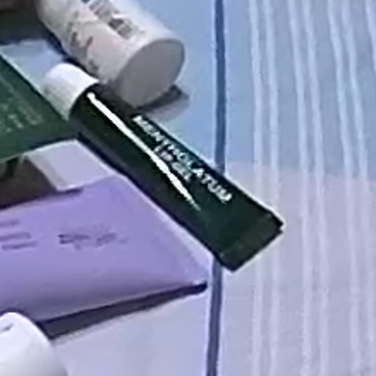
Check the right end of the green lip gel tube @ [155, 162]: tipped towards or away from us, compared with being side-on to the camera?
Towards us.
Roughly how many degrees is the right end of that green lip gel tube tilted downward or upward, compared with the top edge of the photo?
Downward by 40 degrees.
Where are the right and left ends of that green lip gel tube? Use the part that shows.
[262, 253] and [45, 74]
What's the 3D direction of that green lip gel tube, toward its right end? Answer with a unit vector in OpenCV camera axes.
[0.75, 0.62, -0.24]
